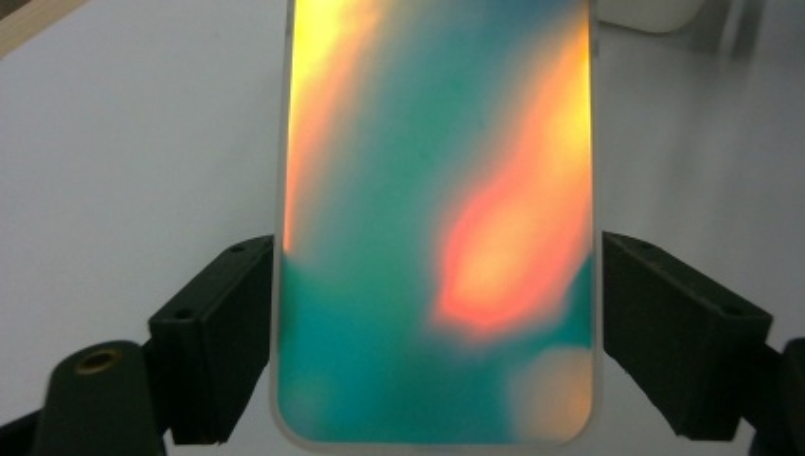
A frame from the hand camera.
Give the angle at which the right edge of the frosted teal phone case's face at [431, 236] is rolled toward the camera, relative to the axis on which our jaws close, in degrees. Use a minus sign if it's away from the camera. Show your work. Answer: Normal (right, down, forward): x=-0.01, y=-0.08, z=-1.00
Line between the fingertips: x=1.00, y=0.00, z=0.00
Result: 1
